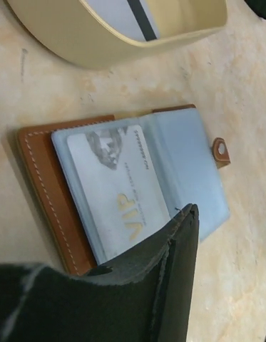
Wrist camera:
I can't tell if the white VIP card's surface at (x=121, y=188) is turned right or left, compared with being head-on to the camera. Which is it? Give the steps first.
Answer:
Normal (right, down, forward): (0.70, -0.16, -0.70)
Result: Right.
